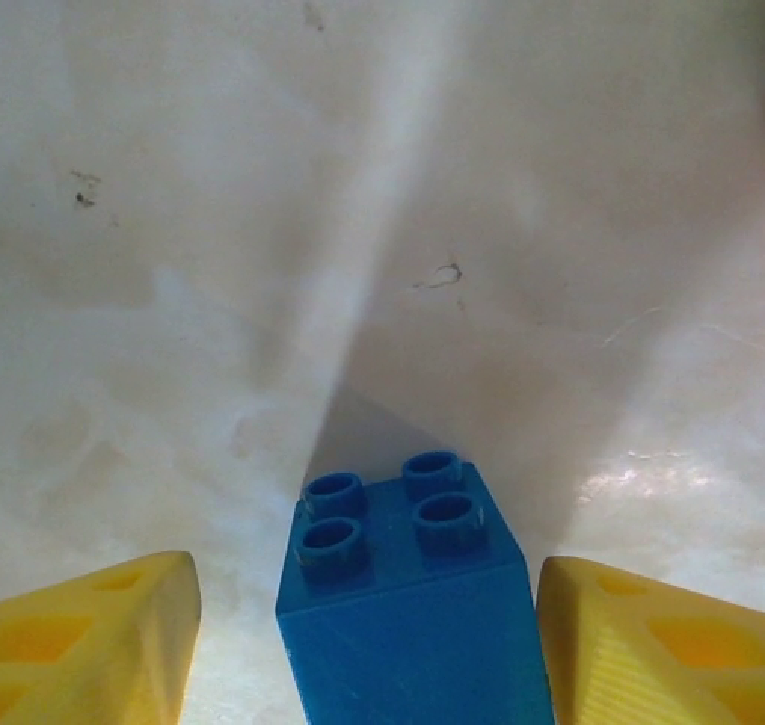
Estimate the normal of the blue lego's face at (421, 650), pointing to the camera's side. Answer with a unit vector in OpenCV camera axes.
[0.05, 0.15, -0.99]
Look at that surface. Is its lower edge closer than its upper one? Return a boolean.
False
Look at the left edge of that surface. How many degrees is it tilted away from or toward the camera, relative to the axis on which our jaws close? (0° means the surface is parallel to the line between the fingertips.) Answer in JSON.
{"direction": "toward", "degrees": 1}
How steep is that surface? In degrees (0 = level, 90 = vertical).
4 degrees
